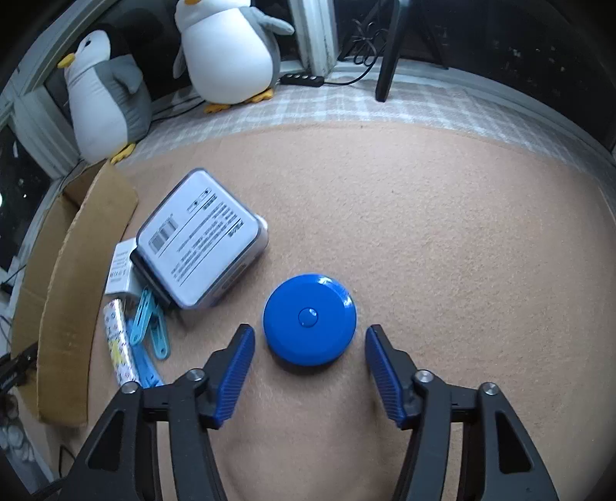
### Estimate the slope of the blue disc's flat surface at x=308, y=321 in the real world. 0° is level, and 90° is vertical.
11°.

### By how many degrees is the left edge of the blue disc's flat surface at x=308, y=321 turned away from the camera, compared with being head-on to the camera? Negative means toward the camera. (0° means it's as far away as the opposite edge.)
5

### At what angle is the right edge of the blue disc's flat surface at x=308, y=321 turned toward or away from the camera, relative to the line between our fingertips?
5° toward.

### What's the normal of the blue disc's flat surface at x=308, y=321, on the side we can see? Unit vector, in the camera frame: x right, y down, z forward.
(-0.10, -0.31, -0.95)

